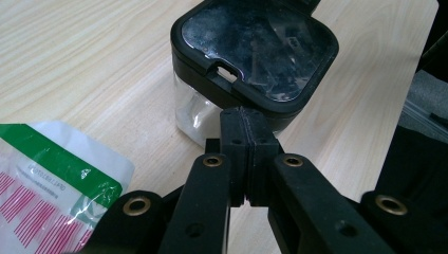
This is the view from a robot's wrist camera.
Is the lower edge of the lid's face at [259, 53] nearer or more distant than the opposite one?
Nearer.
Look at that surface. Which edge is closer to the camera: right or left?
Left.
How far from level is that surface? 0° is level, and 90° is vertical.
2 degrees.
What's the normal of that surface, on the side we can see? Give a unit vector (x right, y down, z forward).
x=0.18, y=-0.42, z=-0.89
